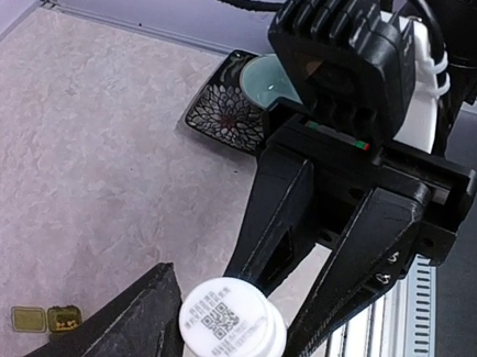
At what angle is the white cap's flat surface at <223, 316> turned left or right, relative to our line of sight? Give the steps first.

Normal (right, down, forward): (-0.20, -0.35, -0.91)
Result: Left by 14°

